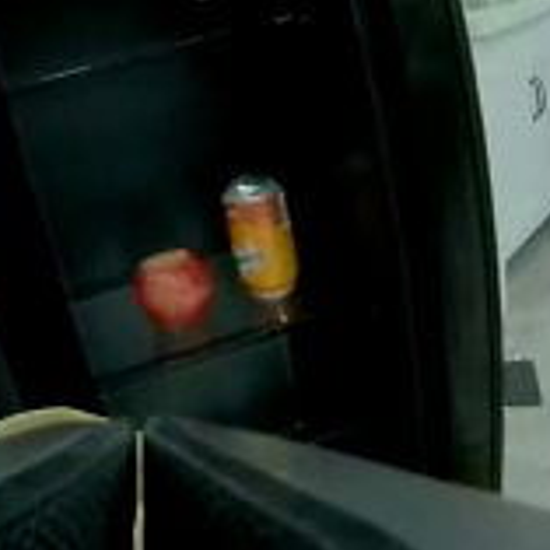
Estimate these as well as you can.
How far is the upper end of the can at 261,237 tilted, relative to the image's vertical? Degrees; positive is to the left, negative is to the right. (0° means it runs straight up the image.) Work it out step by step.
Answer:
Ends: upper 247,175; lower 275,300
Result: 13
